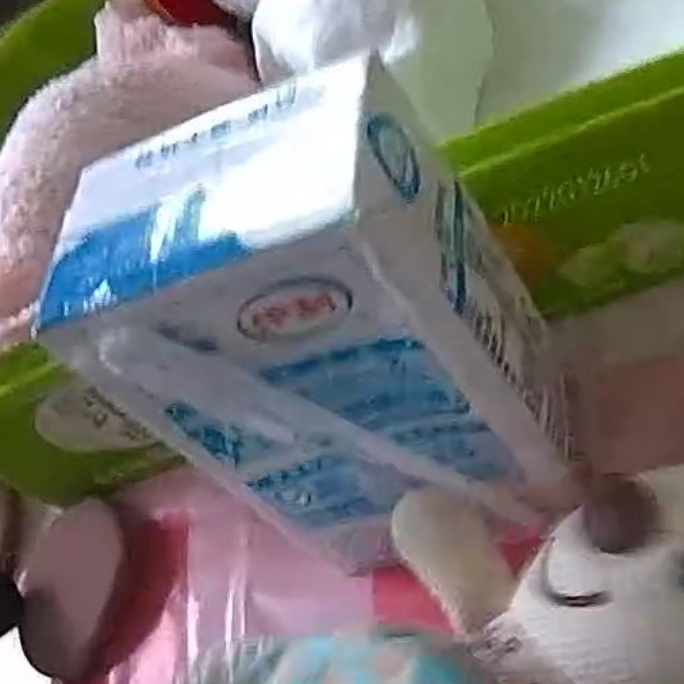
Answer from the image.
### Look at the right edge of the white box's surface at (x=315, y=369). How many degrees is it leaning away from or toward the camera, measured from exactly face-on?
6 degrees toward the camera

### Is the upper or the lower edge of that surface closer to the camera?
the upper edge

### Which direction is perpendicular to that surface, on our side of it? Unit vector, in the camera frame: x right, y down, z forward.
(-0.05, 0.79, -0.62)

